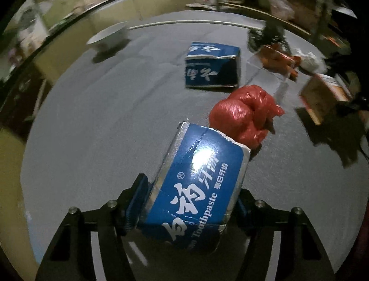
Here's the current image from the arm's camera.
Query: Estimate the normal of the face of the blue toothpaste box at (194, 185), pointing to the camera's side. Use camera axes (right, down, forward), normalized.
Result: (-0.03, -0.38, -0.93)
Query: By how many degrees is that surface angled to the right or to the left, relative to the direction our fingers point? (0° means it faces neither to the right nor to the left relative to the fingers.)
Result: 4° left
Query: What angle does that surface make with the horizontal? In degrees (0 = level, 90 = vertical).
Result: 5°
